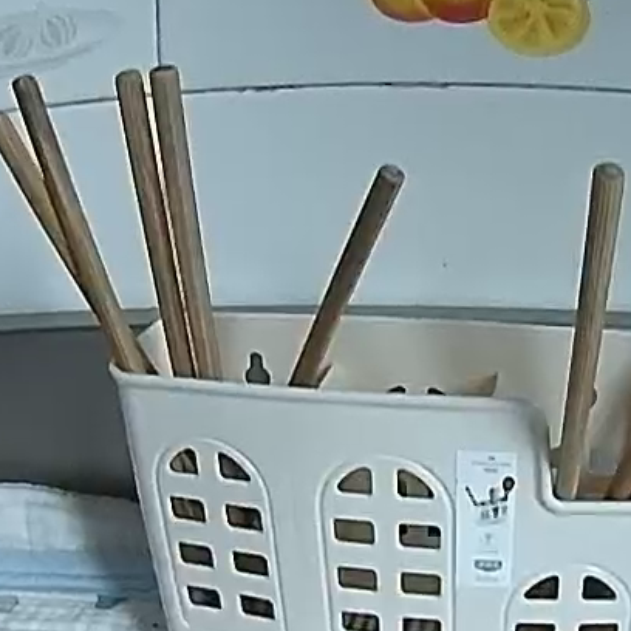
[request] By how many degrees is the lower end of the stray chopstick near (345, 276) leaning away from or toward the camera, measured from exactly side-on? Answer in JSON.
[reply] {"direction": "away", "degrees": 35}
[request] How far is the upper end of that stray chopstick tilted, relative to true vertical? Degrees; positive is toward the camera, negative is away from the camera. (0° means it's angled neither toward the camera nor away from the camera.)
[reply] 21
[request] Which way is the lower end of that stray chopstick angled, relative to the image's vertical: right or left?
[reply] Left
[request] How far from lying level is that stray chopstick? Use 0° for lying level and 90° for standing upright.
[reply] 61°
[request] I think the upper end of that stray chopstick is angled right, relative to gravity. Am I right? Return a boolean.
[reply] True
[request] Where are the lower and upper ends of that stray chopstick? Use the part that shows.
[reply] (299, 388) and (394, 165)
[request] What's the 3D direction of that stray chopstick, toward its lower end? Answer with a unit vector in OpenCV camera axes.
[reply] [-0.29, 0.74, 0.61]
